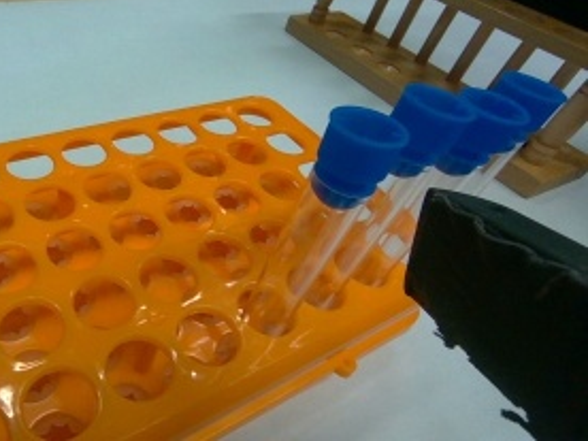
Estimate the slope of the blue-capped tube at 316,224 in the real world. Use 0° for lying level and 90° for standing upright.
85°.

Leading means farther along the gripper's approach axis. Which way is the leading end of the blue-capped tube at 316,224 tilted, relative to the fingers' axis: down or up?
Down.

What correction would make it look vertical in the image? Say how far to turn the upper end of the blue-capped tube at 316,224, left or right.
Turn it 30° left.

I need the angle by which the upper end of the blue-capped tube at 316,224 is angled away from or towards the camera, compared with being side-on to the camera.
49° towards.

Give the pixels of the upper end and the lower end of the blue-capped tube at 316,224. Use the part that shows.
380,114 and 256,329

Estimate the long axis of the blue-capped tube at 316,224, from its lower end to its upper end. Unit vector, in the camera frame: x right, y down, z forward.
[0.31, -0.62, -0.72]

